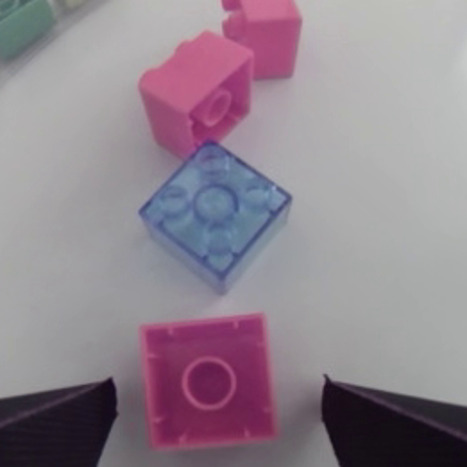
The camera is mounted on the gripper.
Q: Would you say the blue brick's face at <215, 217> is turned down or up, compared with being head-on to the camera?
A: Up.
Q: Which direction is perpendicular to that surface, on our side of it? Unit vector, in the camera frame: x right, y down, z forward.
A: (0.00, -0.34, -0.94)
